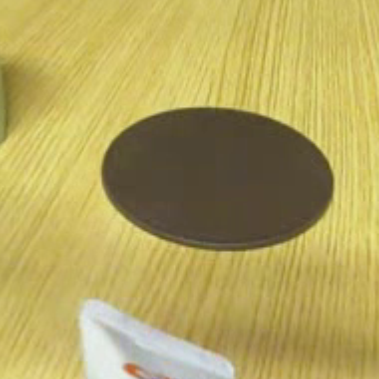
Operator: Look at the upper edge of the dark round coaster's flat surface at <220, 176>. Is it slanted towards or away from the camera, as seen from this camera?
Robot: Away.
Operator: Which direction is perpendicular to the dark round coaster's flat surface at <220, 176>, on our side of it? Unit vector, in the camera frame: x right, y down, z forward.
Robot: x=0.04, y=-0.74, z=-0.67
